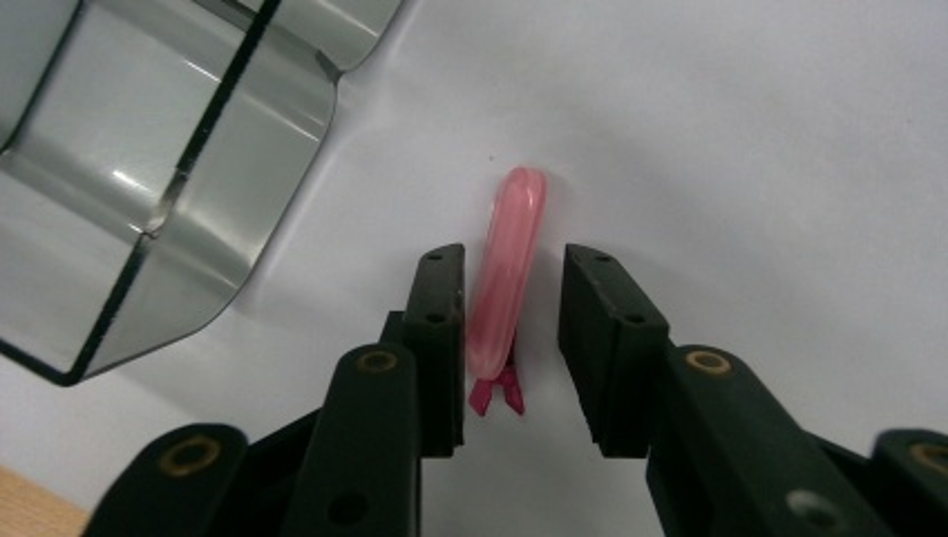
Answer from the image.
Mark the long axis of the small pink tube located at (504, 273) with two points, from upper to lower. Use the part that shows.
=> (526, 168) and (481, 379)
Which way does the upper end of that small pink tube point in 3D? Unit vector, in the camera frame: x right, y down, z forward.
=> [0.21, -0.98, -0.02]
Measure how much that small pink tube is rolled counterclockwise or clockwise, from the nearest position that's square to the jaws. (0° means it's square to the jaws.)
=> 12° CW
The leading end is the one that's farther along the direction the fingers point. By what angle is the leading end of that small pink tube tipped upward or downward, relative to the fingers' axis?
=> 73° up
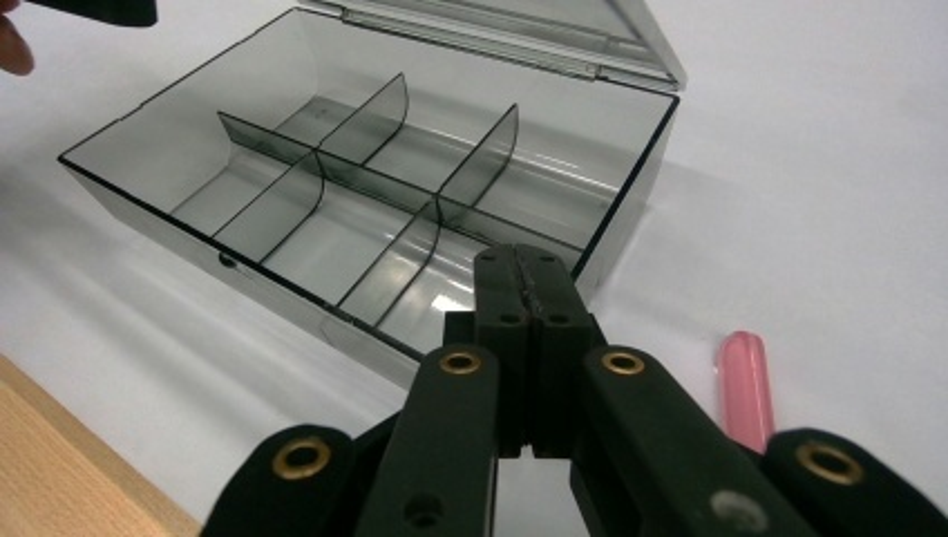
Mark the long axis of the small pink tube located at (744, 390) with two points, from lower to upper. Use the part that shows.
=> (750, 452) and (738, 332)
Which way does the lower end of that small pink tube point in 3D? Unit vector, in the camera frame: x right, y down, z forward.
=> [-0.20, 0.83, -0.53]
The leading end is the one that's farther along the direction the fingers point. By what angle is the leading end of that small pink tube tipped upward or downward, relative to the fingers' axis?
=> 39° up
